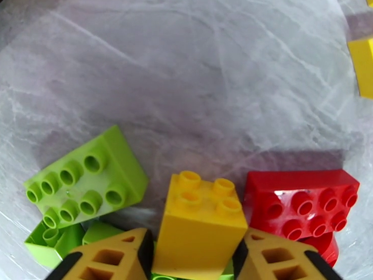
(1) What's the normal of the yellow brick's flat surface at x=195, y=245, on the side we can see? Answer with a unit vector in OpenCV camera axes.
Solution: (-0.02, 0.29, -0.96)
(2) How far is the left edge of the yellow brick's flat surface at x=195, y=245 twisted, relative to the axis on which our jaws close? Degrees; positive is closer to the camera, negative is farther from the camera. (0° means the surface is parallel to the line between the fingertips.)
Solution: 0
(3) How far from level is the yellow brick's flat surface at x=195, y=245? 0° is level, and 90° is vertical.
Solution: 0°
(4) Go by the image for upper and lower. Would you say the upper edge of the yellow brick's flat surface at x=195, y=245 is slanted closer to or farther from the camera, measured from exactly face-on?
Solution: closer
